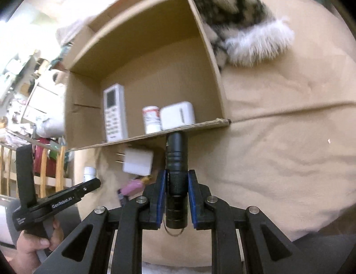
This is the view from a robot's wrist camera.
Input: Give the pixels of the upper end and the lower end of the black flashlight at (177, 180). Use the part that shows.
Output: (176, 131) and (177, 228)
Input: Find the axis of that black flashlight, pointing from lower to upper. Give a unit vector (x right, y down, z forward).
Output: x=-0.01, y=-0.95, z=0.30
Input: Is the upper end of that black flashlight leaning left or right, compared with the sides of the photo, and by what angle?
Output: 0 degrees
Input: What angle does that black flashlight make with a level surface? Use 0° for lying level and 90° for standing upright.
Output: 1 degree
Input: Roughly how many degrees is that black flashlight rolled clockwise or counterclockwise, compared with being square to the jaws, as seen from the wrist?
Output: 1 degree counterclockwise
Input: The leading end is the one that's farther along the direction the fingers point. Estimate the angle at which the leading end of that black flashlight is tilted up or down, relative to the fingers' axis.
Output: 59 degrees up
